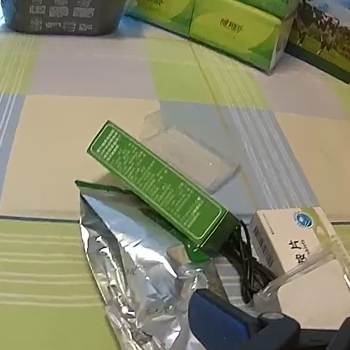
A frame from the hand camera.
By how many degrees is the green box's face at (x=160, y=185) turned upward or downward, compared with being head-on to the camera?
14° upward
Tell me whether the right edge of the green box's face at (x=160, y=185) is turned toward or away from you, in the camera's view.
toward me
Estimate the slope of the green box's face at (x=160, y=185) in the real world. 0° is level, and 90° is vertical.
44°
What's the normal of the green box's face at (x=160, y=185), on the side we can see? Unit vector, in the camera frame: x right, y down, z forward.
x=-0.28, y=-0.25, z=-0.93
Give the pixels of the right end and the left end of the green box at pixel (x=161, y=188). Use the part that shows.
(x=226, y=241) and (x=95, y=136)
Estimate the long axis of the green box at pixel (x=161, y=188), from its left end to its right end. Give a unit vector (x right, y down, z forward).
x=0.74, y=0.56, z=-0.37
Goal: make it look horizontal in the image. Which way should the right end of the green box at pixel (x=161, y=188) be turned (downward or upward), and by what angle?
turn it 39° upward
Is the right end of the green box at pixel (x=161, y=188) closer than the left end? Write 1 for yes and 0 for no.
1
